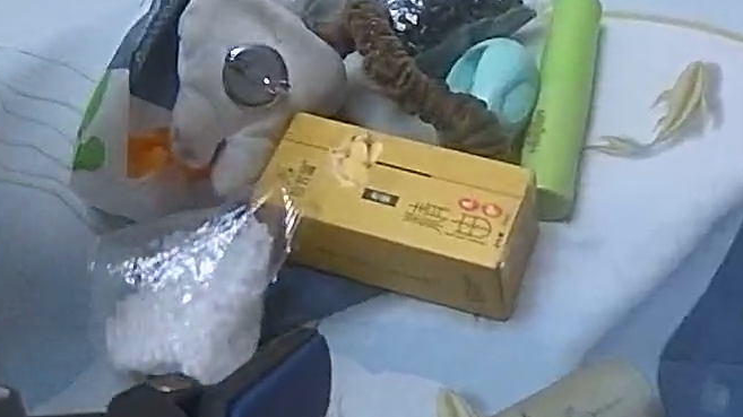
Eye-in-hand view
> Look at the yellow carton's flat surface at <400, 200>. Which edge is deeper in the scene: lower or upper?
the upper edge
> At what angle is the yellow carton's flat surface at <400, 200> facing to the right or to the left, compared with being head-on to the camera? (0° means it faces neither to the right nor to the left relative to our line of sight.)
12° to the left
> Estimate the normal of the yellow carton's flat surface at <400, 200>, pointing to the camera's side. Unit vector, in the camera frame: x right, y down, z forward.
(-0.21, -0.50, -0.84)
